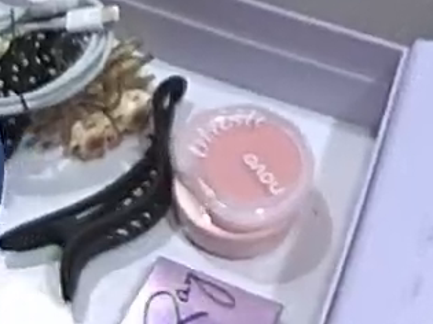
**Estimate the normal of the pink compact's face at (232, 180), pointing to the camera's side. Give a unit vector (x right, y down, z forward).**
[0.07, -0.44, -0.90]

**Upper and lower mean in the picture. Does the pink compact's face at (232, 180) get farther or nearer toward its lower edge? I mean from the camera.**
nearer

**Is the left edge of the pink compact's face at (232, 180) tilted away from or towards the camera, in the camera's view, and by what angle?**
towards the camera by 5 deg

